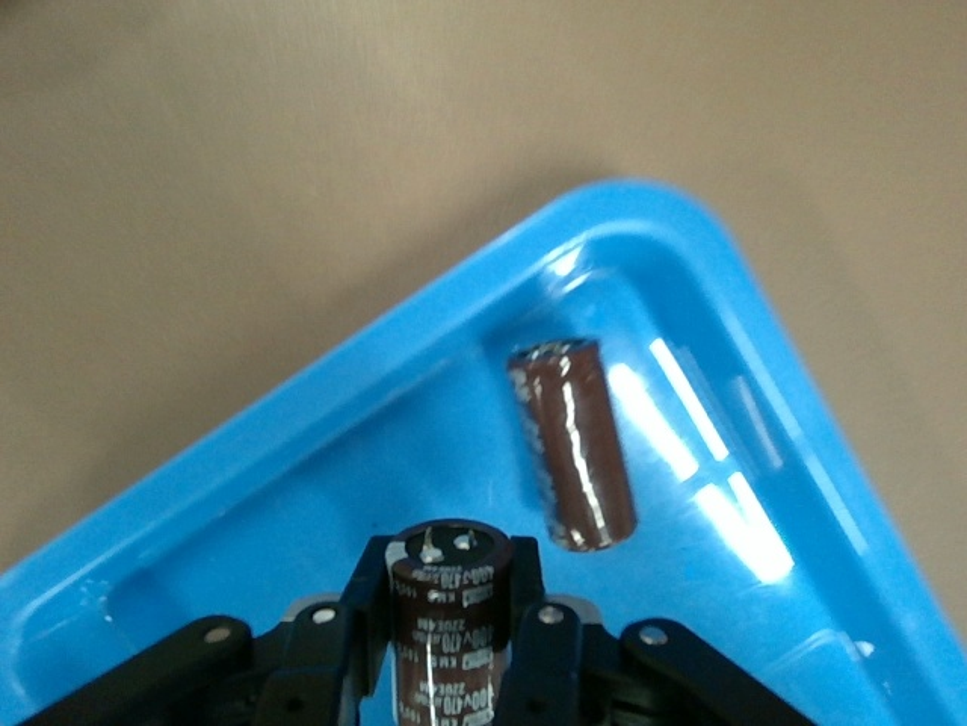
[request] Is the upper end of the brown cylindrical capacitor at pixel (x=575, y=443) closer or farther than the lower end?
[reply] closer
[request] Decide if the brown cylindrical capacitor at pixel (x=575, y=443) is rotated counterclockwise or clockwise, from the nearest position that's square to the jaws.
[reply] CCW
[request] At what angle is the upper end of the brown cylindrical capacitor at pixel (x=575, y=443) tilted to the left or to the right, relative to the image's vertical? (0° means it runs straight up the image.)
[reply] 10° left
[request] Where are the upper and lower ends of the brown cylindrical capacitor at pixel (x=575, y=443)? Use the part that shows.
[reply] (x=556, y=340) and (x=593, y=550)
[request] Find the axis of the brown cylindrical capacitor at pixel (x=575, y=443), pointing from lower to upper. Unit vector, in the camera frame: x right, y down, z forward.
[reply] [-0.19, -0.97, -0.16]
